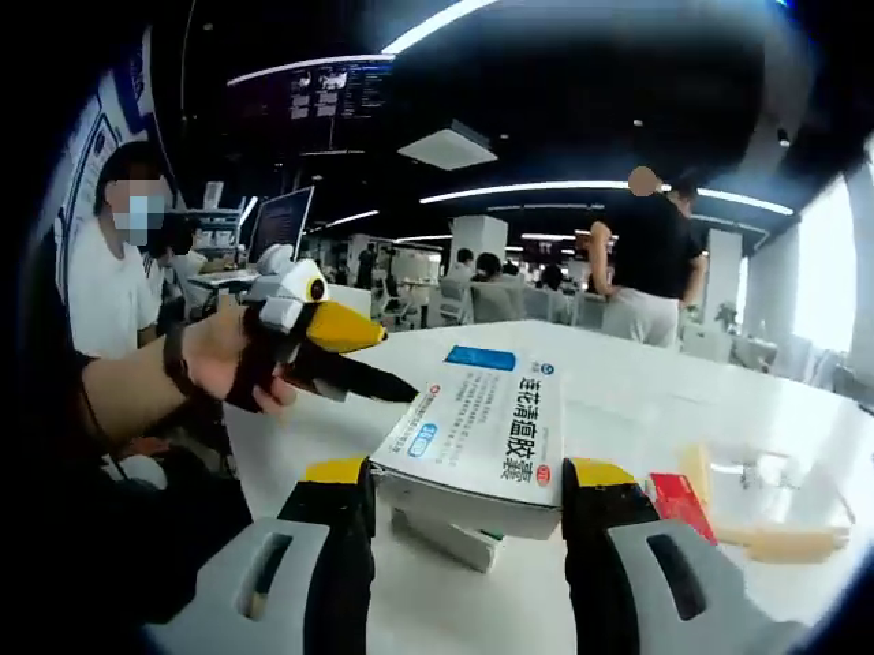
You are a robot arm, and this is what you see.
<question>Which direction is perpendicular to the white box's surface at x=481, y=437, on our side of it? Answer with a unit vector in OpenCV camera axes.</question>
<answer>(0.02, -0.93, -0.38)</answer>
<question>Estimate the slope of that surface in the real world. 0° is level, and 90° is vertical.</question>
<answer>12 degrees</answer>
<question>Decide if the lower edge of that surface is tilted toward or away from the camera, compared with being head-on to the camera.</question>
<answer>Toward</answer>
